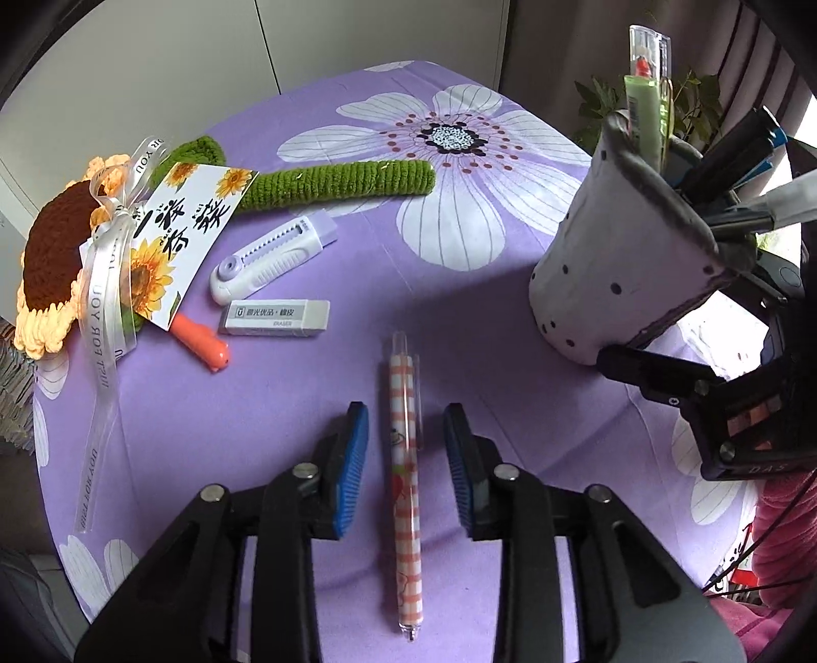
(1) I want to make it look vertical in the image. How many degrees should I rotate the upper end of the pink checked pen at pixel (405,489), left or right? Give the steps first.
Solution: Ends: upper (401,332); lower (410,641)
Result: Turn it 2° right
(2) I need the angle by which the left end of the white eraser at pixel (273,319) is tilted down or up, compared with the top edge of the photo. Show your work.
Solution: Ends: left (217,319); right (330,320)
Result: 0°
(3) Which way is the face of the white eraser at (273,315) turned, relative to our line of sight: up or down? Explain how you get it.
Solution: Normal (right, down, forward): x=0.01, y=-0.38, z=-0.93
Result: Up
